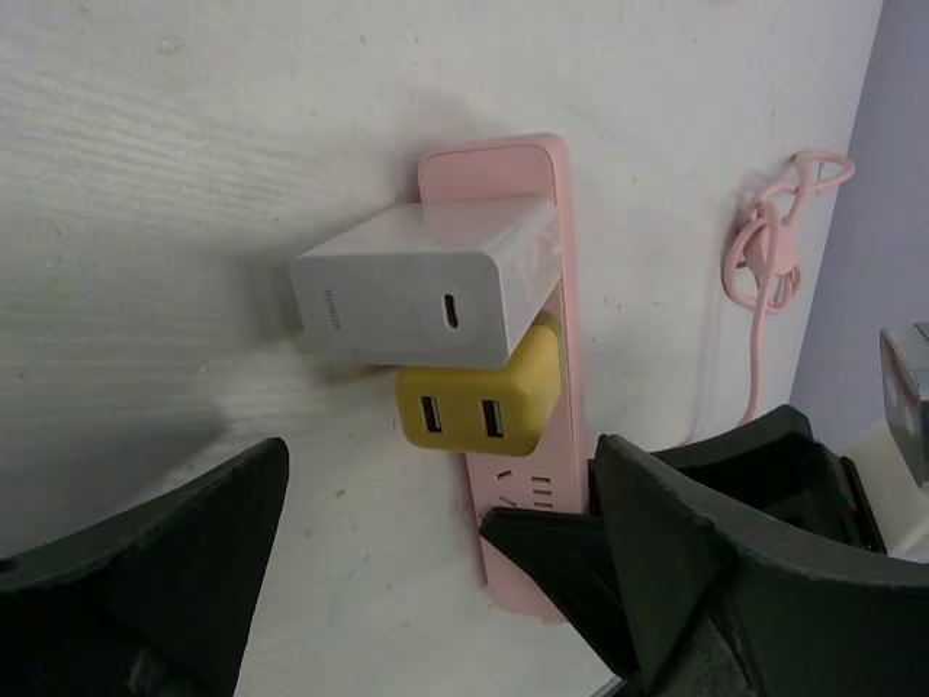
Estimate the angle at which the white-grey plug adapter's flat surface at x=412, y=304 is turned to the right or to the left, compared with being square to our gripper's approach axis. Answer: 20 deg to the left
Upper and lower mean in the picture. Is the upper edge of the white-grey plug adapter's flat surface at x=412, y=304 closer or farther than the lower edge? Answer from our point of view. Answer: closer
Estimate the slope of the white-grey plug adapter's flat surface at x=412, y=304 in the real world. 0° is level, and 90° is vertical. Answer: 65 deg
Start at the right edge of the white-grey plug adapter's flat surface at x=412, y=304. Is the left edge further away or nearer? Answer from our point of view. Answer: further away
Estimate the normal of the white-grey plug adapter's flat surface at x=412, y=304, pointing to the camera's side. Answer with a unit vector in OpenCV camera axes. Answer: [-0.32, 0.42, -0.85]
